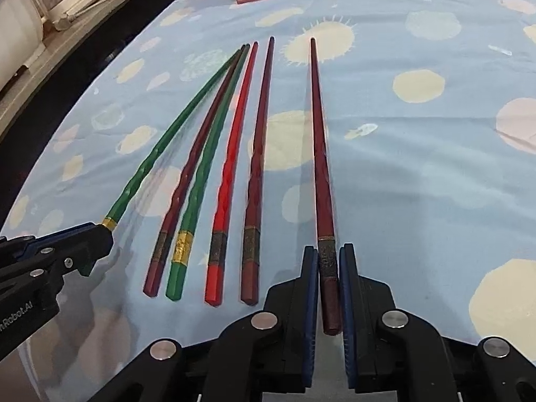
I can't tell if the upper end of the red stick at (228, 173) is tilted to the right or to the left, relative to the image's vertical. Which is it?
right

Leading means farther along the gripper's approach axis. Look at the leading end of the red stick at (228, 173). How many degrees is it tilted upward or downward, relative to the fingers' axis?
37 degrees up

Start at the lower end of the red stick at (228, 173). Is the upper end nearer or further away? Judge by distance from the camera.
further away

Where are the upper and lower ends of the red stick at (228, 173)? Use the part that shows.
(256, 42) and (212, 306)

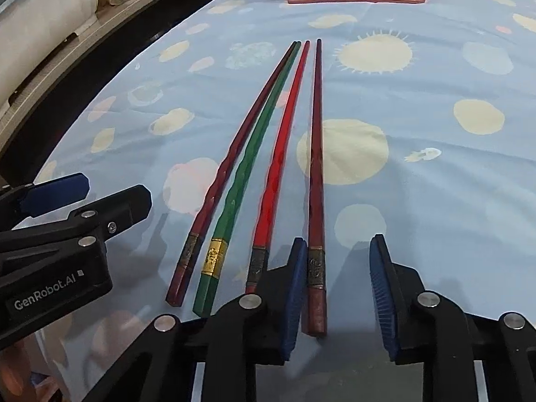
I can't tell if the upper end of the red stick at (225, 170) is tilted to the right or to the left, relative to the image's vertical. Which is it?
right

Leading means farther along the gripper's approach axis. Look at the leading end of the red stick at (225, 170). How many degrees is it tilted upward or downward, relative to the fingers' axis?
39 degrees up

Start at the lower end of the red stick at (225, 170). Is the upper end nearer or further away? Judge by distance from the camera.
further away

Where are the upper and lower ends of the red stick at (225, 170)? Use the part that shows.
(295, 41) and (172, 306)

